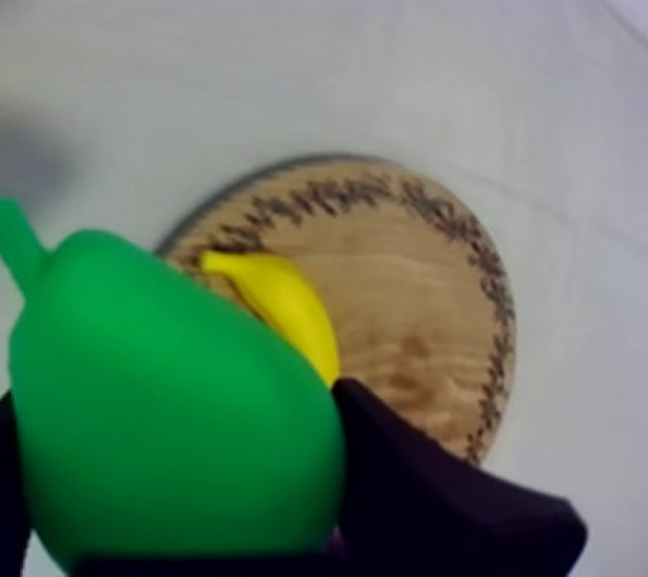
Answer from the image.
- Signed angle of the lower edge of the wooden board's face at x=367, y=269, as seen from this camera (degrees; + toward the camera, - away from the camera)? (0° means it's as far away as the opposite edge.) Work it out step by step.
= Normal (right, down, forward): [0.46, 0.26, -0.85]
Result: -15
